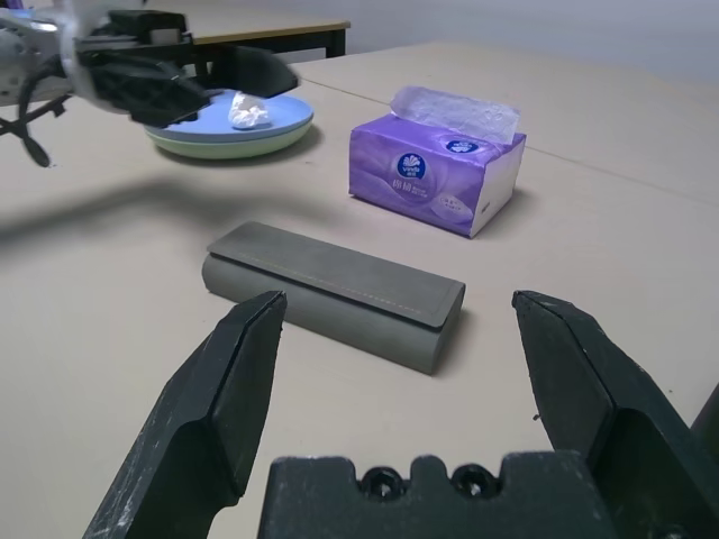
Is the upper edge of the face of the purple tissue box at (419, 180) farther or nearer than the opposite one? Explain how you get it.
Normal (right, down, forward): x=-0.58, y=0.39, z=-0.72
Result: nearer
